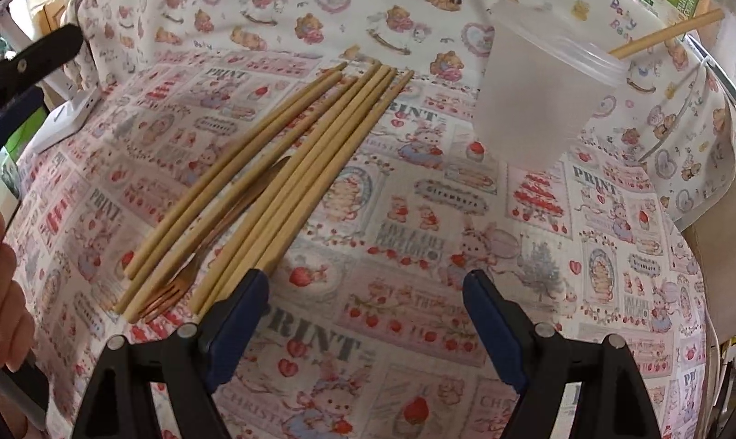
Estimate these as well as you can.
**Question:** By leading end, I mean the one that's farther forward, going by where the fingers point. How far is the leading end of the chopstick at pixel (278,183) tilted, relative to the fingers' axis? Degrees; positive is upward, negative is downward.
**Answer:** 40

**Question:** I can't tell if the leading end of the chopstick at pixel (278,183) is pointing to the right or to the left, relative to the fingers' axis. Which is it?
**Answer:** right

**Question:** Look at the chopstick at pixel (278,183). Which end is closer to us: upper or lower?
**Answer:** lower

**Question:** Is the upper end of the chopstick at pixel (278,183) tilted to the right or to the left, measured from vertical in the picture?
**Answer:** right

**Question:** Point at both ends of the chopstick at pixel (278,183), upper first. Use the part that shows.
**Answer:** (379,63) and (191,311)

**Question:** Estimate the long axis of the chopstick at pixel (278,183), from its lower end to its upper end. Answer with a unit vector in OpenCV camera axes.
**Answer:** (0.40, -0.78, 0.47)

